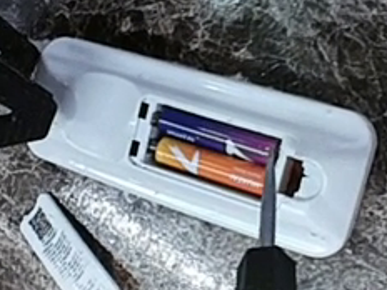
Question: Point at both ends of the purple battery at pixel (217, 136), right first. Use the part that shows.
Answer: (276, 154) and (158, 118)

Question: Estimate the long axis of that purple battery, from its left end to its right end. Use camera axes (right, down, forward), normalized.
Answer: (0.88, 0.28, -0.38)

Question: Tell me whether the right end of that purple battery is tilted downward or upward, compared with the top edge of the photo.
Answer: Down.

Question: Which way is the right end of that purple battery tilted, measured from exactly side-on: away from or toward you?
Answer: Toward.

